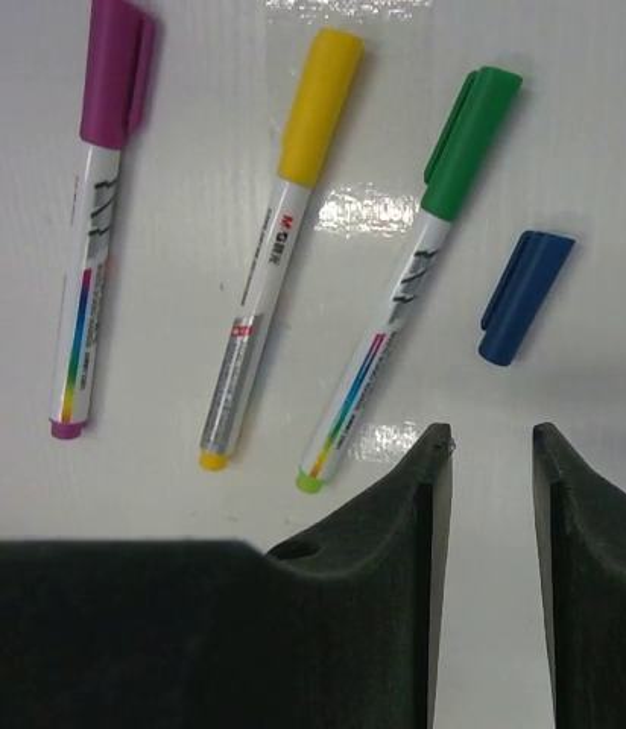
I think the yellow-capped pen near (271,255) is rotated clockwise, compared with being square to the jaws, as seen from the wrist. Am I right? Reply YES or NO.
YES
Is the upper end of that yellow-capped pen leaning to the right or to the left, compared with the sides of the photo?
Right.
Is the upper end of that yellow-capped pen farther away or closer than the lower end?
Closer.
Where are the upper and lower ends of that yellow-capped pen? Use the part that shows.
(342,31) and (206,469)
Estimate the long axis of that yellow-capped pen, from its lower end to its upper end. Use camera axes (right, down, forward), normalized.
(0.29, -0.87, -0.40)
